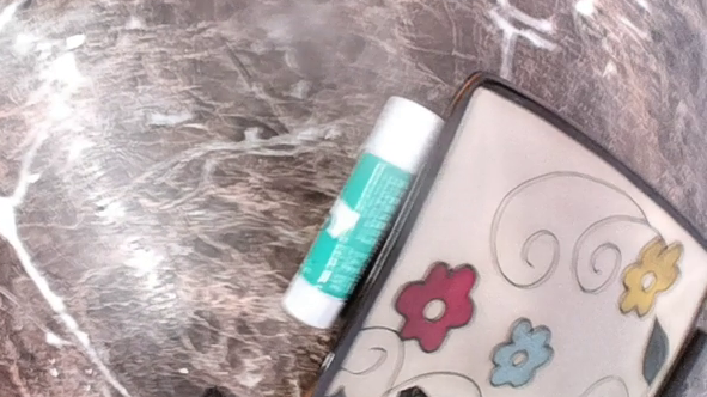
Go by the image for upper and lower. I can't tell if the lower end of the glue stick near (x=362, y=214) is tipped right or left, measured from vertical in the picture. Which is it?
left
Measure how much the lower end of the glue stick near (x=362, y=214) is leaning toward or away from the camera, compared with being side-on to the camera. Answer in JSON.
{"direction": "away", "degrees": 6}
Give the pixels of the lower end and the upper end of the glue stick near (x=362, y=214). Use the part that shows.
(x=305, y=323) and (x=416, y=103)
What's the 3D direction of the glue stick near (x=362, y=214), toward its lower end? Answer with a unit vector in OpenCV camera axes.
x=-0.44, y=0.89, z=0.08
